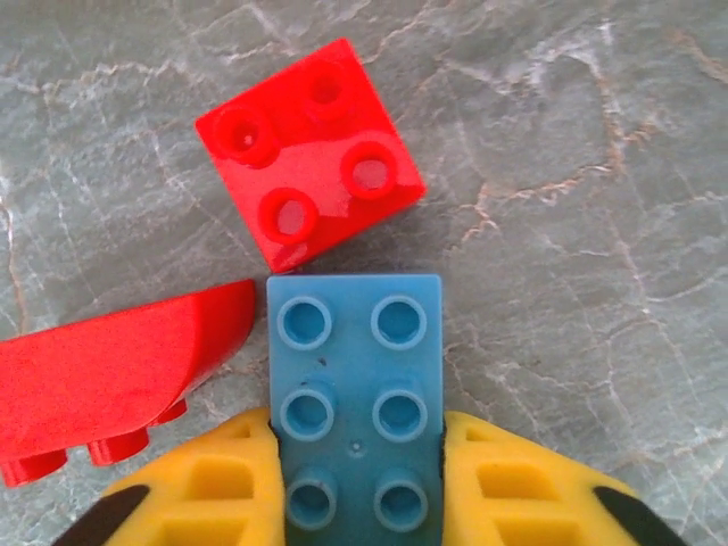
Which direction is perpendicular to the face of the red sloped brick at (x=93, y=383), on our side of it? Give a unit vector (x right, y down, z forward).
x=-0.04, y=0.04, z=-1.00
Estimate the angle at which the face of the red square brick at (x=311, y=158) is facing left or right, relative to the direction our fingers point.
3° left
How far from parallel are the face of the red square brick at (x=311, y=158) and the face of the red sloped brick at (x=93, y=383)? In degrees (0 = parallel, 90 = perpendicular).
2°
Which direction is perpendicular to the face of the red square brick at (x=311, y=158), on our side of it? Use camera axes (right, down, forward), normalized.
x=-0.06, y=0.07, z=-1.00
